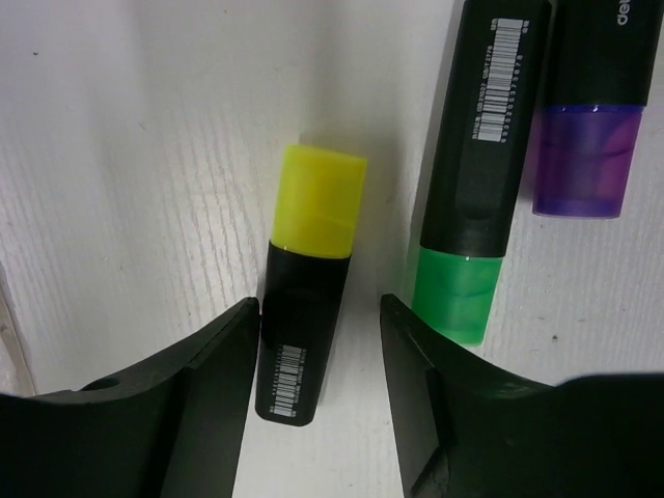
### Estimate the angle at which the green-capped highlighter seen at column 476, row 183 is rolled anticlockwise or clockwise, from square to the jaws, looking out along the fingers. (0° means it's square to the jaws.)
clockwise by 7 deg

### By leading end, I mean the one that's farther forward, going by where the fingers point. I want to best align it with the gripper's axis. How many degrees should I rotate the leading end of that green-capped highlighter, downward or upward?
turn it downward by 56 deg

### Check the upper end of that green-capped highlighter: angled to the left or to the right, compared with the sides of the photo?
to the right

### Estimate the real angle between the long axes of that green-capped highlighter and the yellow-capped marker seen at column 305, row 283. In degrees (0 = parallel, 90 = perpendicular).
5 deg

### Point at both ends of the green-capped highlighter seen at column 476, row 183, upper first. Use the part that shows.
column 510, row 0 and column 447, row 340

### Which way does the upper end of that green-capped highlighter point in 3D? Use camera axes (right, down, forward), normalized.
[0.09, -0.96, -0.27]

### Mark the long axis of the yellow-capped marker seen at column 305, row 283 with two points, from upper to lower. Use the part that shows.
column 324, row 148 and column 285, row 424

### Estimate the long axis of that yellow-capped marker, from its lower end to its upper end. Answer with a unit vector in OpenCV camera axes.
[0.15, -0.93, -0.33]

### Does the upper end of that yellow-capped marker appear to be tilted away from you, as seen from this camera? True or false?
false

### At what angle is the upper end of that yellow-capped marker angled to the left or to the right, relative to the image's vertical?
to the right by 8 deg

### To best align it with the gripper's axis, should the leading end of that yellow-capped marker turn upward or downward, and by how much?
turn it downward by 60 deg

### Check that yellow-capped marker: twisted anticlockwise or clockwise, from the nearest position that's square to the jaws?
clockwise

